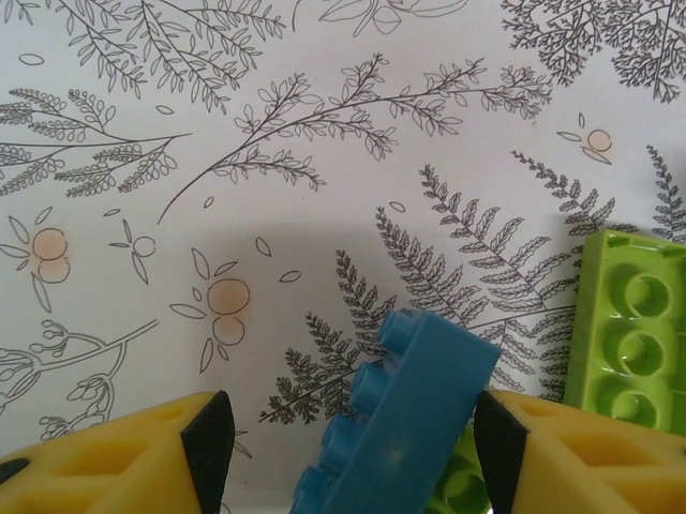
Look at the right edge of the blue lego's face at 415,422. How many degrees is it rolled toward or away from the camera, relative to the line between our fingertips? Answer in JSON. {"direction": "away", "degrees": 1}
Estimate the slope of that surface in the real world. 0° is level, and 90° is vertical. 3°
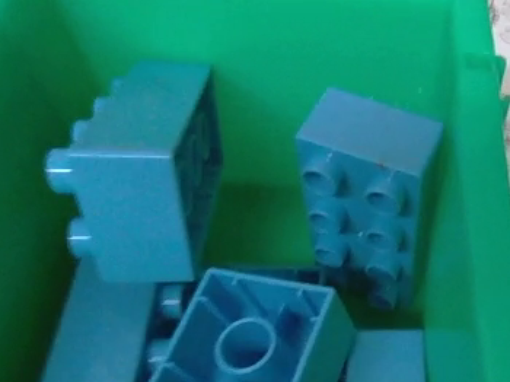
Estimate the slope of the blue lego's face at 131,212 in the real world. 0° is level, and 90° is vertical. 73°
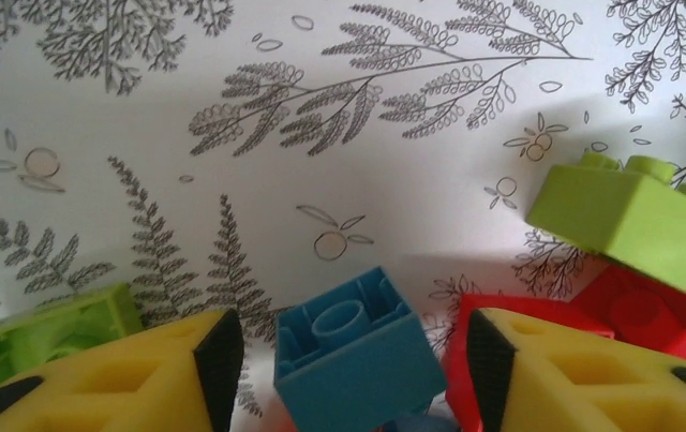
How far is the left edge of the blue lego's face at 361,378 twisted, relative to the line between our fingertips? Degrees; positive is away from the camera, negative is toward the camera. -8
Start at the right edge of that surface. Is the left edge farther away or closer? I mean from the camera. closer
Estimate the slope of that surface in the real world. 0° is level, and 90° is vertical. 2°
